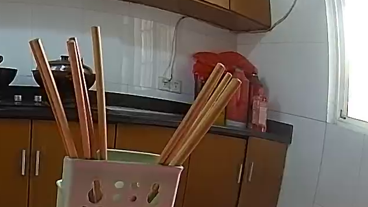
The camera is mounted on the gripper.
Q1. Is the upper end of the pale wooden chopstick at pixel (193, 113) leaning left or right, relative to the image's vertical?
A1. Right

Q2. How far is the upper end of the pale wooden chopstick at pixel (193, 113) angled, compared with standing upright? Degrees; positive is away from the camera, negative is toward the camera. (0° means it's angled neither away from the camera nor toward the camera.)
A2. -5

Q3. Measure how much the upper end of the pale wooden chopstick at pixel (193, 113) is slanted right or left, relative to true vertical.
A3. Right by 25°

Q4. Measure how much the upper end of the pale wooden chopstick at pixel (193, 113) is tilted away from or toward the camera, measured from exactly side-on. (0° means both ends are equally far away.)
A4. Toward by 5°

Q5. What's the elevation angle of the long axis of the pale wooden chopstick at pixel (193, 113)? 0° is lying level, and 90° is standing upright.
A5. 64°

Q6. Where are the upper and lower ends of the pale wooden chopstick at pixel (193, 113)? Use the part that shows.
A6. (222, 64) and (161, 161)

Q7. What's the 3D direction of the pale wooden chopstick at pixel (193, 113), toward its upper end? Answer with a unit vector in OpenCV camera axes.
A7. [0.55, -0.84, -0.07]

